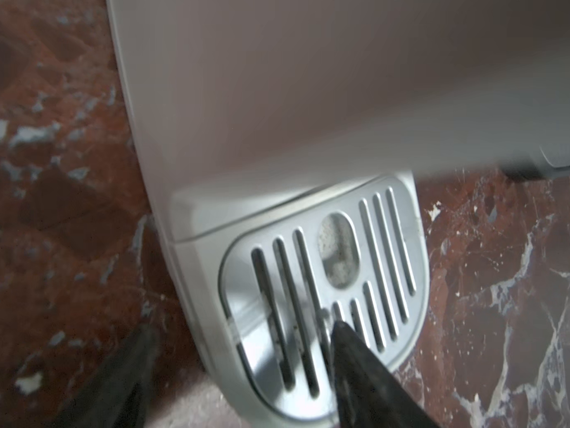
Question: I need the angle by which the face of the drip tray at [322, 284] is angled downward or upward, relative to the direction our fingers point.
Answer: Upward by 32 degrees

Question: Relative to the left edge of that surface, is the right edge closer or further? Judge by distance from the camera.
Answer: Further

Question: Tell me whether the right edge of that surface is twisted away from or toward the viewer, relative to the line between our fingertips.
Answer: Away from the viewer

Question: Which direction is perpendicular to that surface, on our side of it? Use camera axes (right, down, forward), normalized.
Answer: x=0.56, y=0.01, z=-0.83

